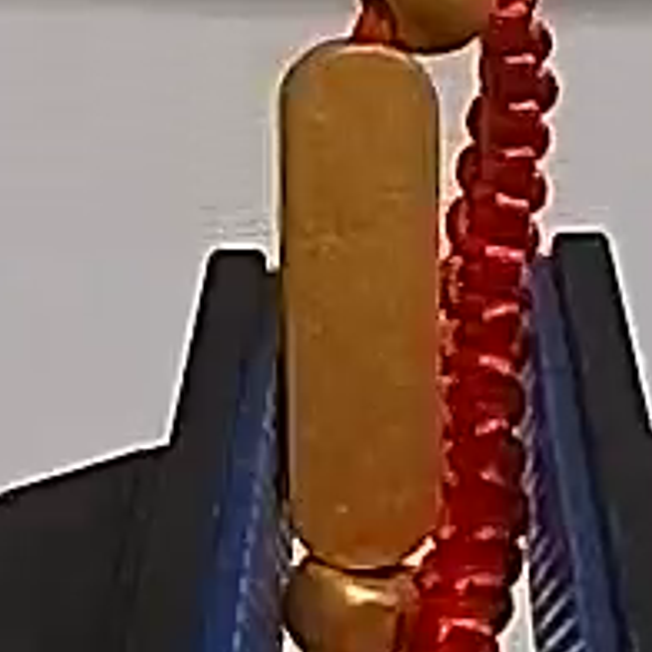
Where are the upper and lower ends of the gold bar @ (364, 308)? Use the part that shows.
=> (368, 42) and (360, 573)
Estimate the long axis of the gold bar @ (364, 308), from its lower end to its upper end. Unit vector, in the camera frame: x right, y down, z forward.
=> (0.02, -1.00, 0.05)
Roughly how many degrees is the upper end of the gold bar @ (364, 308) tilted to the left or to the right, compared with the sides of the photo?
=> 1 deg to the right
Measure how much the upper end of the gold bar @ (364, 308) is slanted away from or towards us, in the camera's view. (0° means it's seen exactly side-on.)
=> 3 deg away from us
